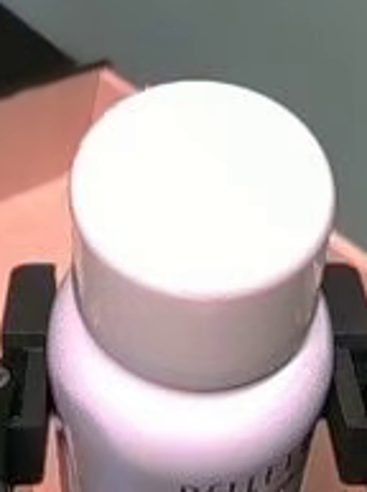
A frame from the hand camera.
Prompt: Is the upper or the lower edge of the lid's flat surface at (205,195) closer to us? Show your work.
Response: Normal (right, down, forward): x=0.00, y=-0.59, z=-0.81
Result: lower

